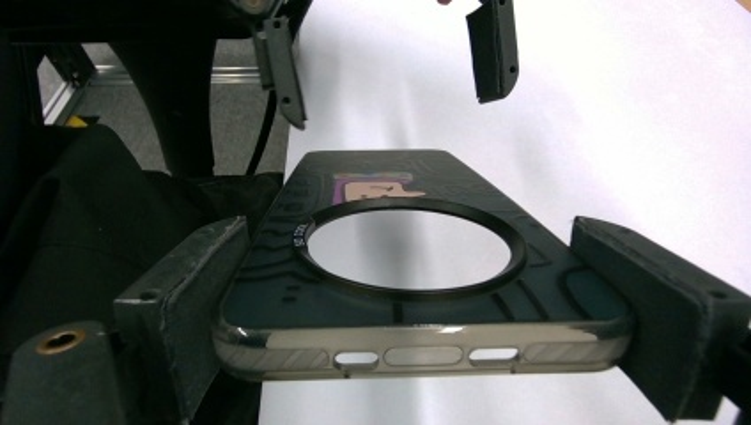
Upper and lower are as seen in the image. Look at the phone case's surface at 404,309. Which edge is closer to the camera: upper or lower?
Lower

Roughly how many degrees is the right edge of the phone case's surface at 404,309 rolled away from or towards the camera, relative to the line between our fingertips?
0 deg

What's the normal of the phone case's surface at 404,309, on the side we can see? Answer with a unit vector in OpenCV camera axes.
(0.01, -0.92, -0.38)

